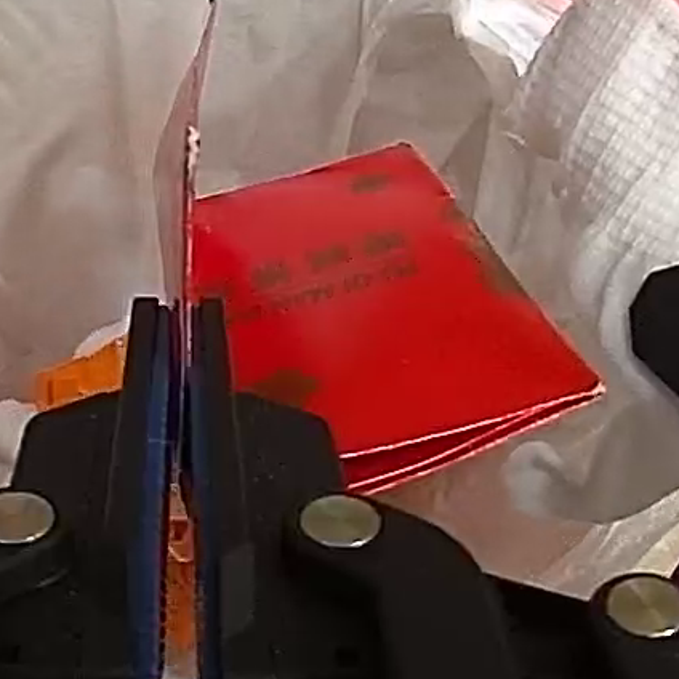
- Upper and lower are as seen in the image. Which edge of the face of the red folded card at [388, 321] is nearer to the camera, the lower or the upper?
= the lower edge
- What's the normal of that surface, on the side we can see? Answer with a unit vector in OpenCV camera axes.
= (-0.02, -0.72, -0.69)
